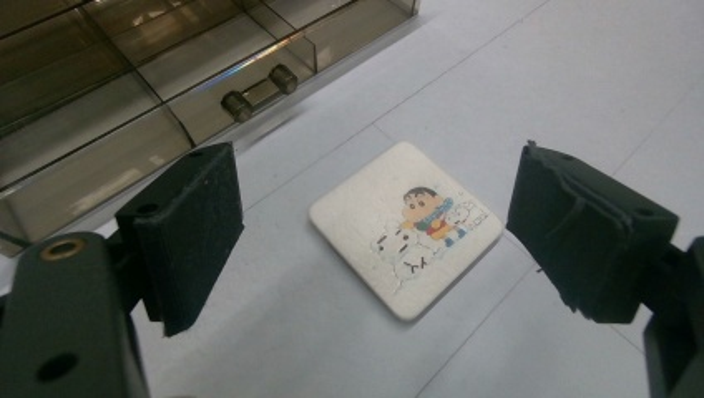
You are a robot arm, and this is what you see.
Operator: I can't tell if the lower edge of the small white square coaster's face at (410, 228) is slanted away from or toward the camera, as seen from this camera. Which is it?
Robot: toward
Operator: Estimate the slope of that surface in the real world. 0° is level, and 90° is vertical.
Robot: 0 degrees
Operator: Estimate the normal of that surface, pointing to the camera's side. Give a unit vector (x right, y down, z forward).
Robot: [0.01, -0.49, -0.87]
